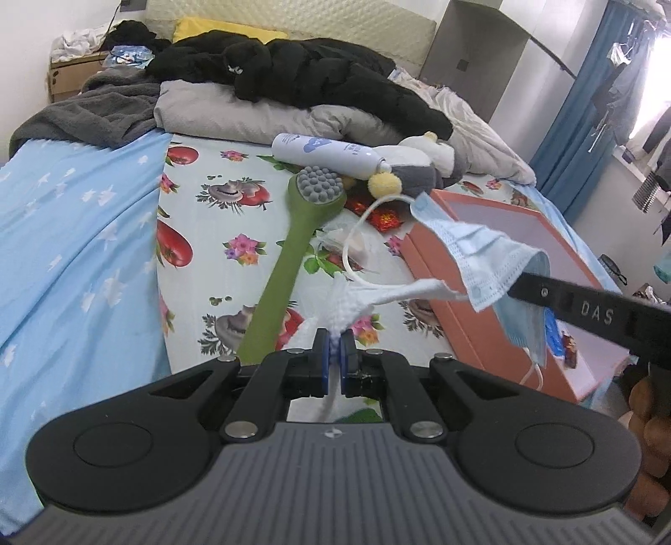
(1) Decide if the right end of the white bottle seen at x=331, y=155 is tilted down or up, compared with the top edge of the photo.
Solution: down
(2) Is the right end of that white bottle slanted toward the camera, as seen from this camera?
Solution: yes
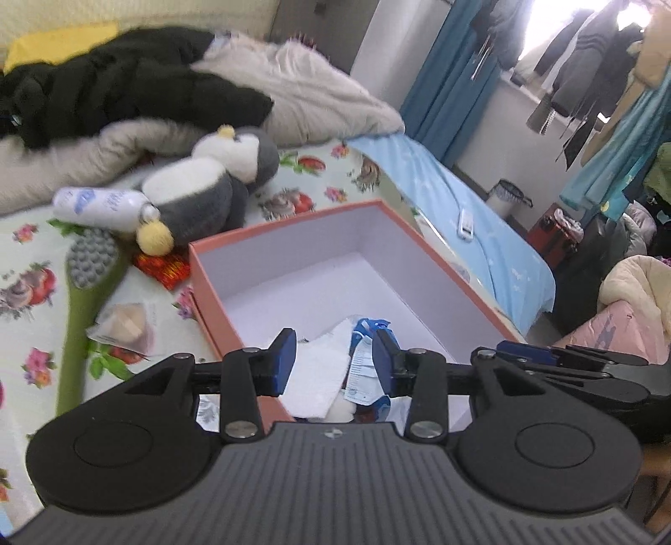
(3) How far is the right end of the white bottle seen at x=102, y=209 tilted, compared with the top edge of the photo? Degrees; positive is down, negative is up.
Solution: 5
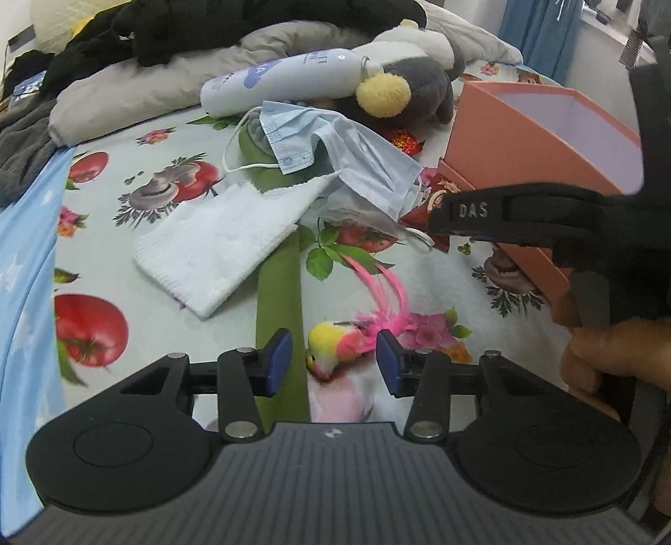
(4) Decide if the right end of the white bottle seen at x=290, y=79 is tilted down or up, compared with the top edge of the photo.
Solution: up
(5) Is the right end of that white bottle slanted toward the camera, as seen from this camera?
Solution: yes
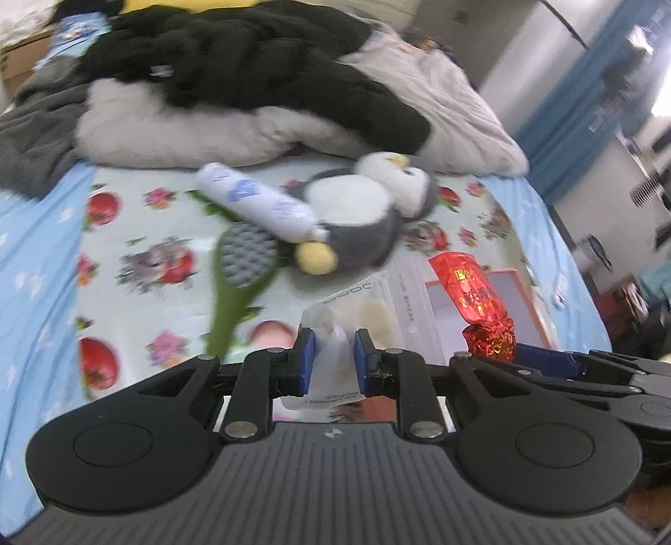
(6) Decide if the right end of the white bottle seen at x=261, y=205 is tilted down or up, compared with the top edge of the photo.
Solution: down
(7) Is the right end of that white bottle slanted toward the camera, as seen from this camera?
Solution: yes
